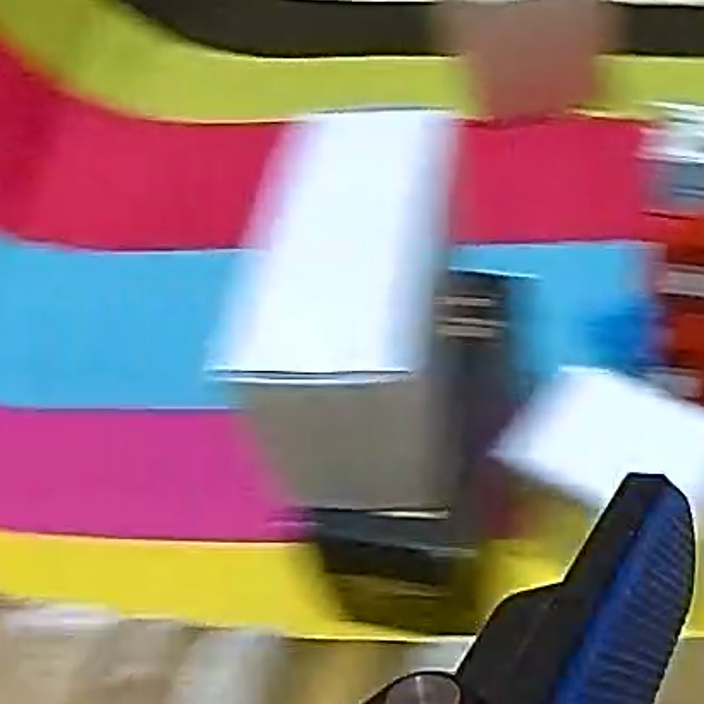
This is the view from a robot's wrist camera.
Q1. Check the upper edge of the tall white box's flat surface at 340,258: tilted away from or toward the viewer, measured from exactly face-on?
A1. Away from the viewer

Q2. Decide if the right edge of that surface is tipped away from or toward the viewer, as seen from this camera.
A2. Toward the viewer

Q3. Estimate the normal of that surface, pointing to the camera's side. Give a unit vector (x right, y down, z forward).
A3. [-0.21, -0.66, -0.72]

